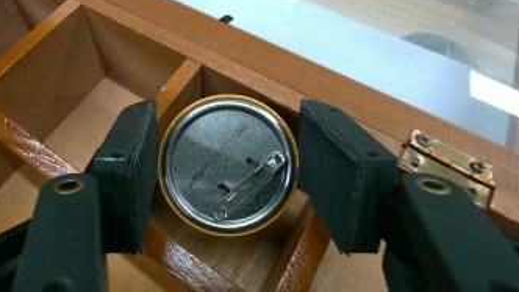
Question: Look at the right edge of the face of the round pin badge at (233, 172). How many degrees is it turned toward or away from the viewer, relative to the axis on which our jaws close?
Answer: Toward by 4 degrees

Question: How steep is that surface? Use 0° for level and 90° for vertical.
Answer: 18 degrees

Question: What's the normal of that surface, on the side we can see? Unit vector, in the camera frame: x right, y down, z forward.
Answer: x=0.11, y=-0.08, z=-0.99

